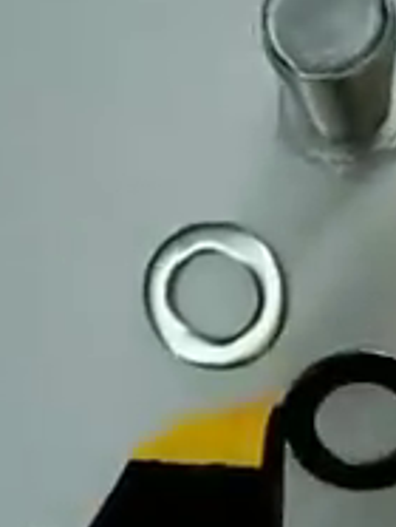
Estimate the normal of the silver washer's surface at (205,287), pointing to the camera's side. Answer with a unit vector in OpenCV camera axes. [-0.27, 0.09, -0.96]
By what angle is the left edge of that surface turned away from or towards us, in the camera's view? Away by 15 deg.
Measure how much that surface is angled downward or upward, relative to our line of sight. Down by 7 deg.
